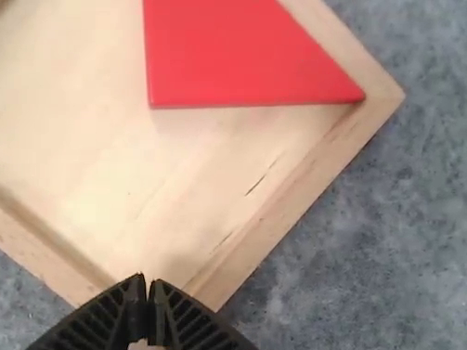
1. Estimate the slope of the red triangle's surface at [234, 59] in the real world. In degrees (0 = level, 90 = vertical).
1 deg.
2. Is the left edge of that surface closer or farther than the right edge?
Closer.
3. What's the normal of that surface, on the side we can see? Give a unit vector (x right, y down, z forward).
[0.24, 0.00, -0.97]
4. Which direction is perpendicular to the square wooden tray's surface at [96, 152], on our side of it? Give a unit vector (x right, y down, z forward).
[0.25, 0.01, -0.97]
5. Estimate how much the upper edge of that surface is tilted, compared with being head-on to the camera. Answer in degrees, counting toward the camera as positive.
-3
